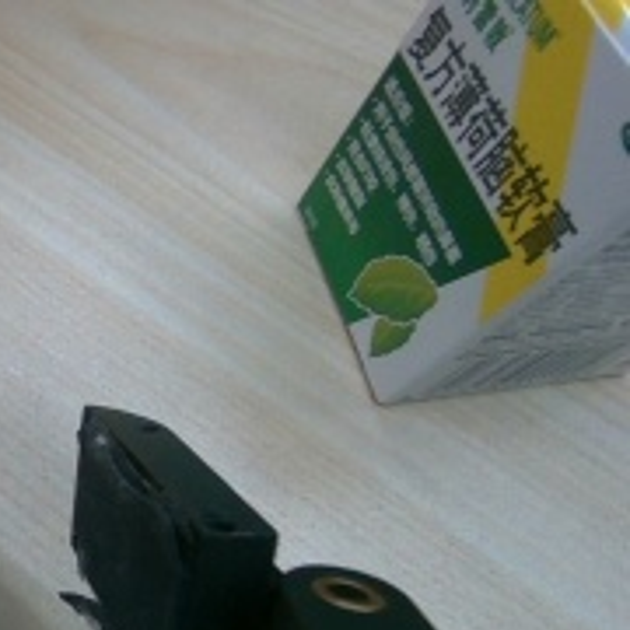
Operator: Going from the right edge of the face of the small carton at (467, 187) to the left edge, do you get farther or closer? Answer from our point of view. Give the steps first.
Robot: Normal (right, down, forward): [-0.85, 0.09, -0.52]
Result: farther
